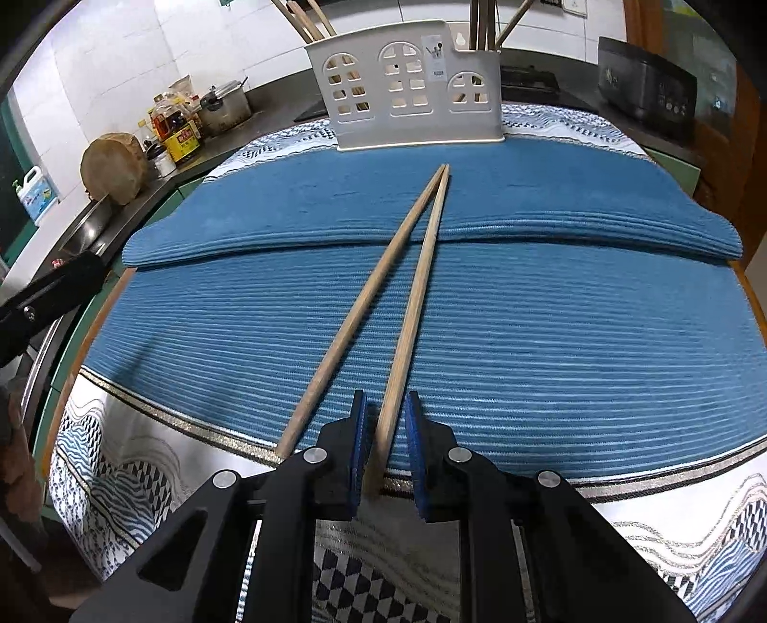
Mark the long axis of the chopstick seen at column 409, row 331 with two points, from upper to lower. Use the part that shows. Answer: column 445, row 164 and column 366, row 496
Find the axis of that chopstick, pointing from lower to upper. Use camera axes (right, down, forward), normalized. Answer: x=0.25, y=-0.83, z=0.51
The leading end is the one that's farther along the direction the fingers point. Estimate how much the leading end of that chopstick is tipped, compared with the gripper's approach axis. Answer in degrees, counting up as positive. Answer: 47
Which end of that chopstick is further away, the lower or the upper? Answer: the upper end
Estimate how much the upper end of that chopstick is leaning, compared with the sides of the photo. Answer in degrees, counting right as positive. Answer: 13
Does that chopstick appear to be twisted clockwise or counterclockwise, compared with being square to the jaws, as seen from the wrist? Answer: clockwise
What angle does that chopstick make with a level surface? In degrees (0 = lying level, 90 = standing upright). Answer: 1°
